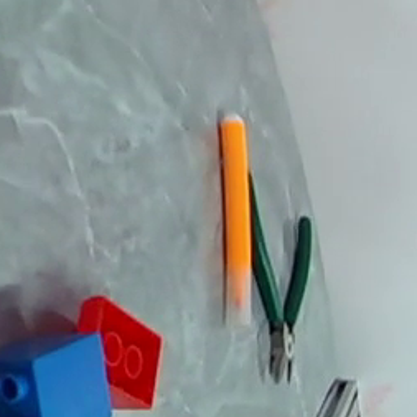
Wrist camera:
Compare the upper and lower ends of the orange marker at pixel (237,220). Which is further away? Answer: Upper
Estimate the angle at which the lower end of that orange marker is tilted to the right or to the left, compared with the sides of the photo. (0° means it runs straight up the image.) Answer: Right by 2°
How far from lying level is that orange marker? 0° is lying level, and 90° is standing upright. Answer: 1°
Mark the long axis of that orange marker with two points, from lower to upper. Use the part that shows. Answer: (238,324) and (232,116)
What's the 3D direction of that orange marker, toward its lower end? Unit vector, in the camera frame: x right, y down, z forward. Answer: x=0.03, y=0.96, z=-0.27
